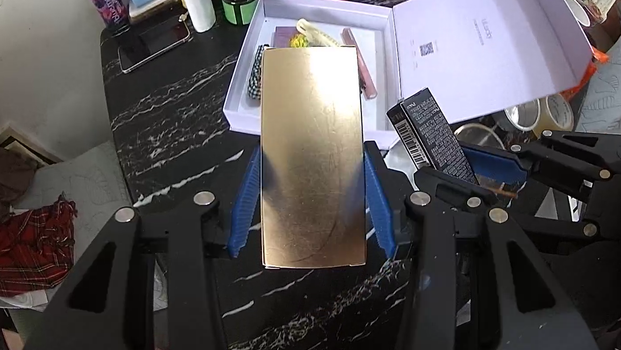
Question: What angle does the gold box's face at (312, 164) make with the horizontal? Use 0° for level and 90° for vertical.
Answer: 16°

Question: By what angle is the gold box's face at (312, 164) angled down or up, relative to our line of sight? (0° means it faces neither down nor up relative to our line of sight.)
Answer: Down by 1°

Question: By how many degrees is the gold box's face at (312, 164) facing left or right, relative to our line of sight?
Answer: Right by 2°

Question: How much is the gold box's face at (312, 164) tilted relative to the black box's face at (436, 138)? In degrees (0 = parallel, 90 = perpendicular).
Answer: 12°

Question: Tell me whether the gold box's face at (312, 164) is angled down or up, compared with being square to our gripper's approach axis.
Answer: Up

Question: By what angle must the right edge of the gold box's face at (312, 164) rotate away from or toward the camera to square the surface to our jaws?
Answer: 0°

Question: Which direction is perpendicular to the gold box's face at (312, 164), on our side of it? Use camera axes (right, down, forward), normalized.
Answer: x=0.02, y=0.06, z=-1.00

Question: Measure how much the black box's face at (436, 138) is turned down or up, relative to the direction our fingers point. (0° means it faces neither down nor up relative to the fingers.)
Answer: Up by 39°

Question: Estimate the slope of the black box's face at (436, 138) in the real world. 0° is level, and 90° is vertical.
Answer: 14°

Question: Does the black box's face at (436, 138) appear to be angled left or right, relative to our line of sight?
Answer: Right

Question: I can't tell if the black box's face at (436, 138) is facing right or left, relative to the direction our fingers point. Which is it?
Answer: Right

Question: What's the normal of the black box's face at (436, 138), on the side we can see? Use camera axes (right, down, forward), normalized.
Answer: x=0.21, y=-0.04, z=-0.98

